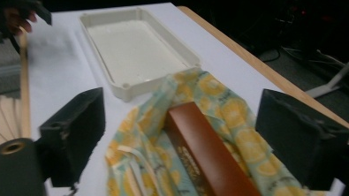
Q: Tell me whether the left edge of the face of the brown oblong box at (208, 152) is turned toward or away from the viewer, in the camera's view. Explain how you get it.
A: Normal (right, down, forward): x=0.13, y=-0.66, z=-0.74
Result: Toward.
